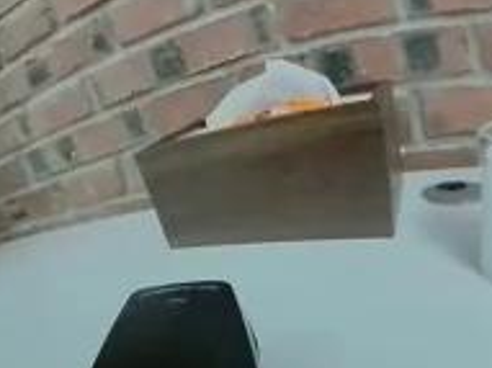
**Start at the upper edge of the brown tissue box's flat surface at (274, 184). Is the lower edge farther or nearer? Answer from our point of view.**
farther

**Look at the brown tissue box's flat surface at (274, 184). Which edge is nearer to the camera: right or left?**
right

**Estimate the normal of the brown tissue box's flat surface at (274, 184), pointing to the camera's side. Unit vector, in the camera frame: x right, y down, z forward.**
[-0.35, 0.33, -0.88]

